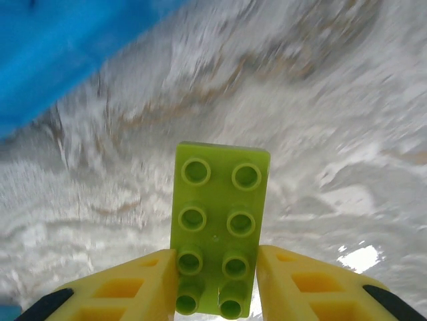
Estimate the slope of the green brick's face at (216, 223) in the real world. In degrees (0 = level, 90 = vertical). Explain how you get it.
Normal (right, down, forward): [-0.10, 0.13, -0.99]
Up: [-0.15, 0.02, -0.99]
Result: 7 degrees
